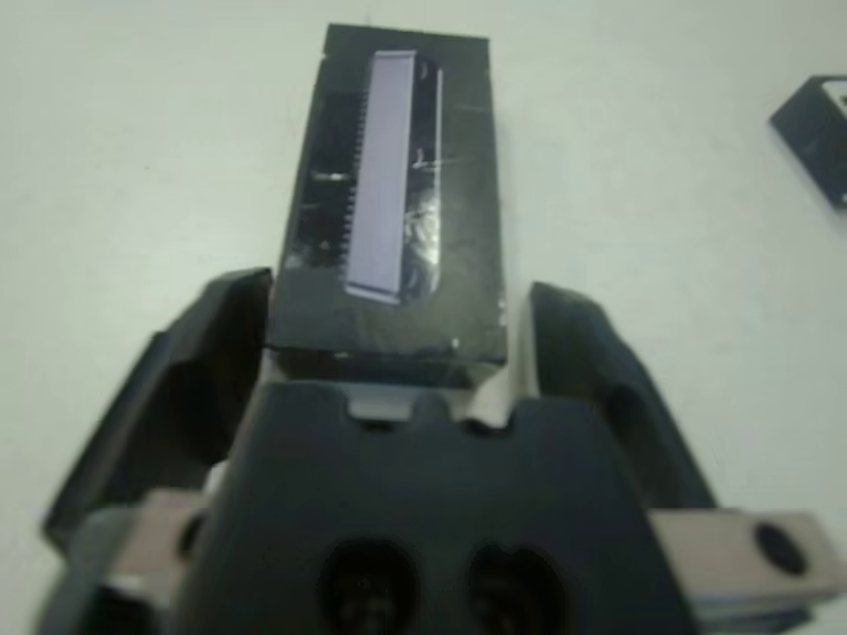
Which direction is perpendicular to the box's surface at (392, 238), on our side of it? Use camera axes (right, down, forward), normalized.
x=0.10, y=-0.37, z=-0.92
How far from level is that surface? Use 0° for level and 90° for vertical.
1°.
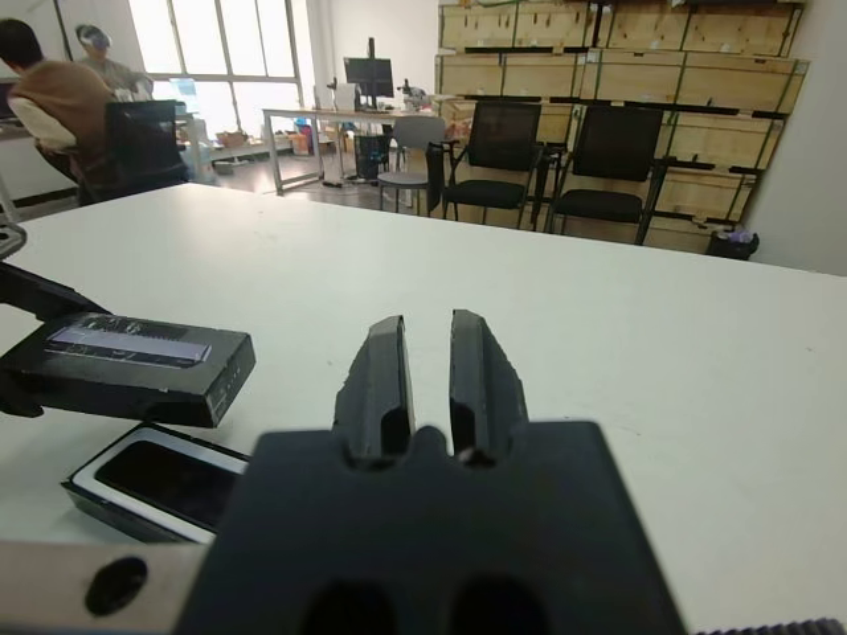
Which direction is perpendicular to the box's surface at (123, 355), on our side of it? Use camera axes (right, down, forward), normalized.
x=0.11, y=-0.80, z=-0.59
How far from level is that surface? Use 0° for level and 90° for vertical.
10°.
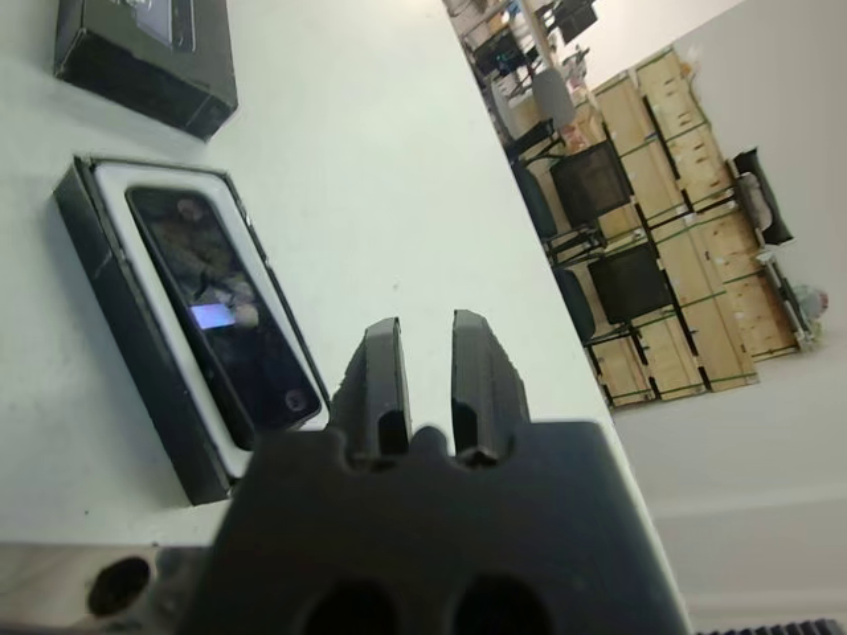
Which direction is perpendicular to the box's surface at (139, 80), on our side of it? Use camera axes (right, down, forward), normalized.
x=0.28, y=0.90, z=-0.33
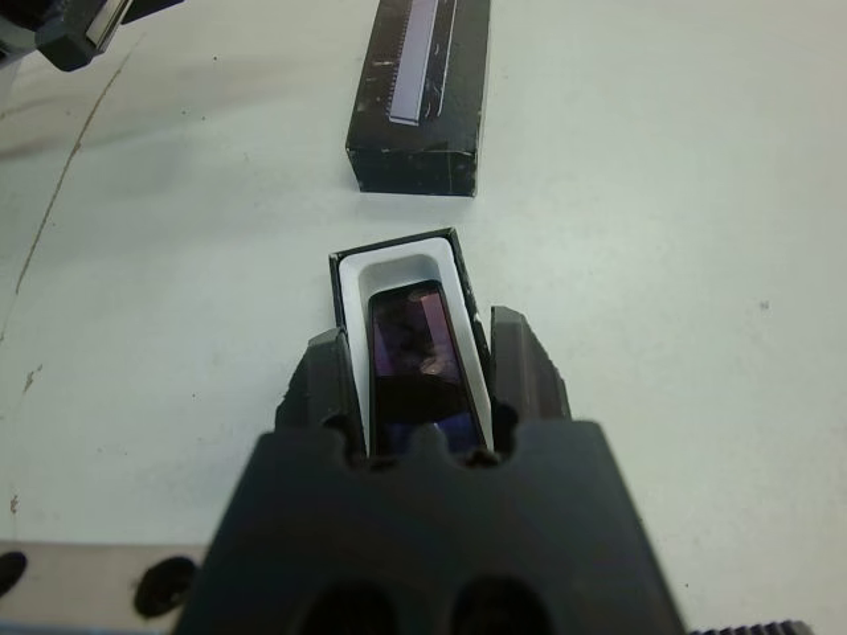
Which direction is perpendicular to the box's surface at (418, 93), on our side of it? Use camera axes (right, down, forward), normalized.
x=-0.11, y=-0.37, z=-0.92
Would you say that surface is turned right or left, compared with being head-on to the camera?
Left.
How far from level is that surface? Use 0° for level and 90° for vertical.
1°.
